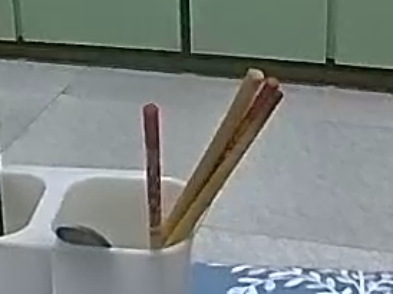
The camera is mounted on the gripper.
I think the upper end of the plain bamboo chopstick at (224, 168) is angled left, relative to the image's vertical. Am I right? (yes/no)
no
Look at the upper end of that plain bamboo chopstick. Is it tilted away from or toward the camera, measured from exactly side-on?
toward
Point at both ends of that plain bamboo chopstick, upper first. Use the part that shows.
(279, 85) and (167, 249)
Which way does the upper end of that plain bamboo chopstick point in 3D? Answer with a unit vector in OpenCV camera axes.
x=0.43, y=-0.67, z=-0.60
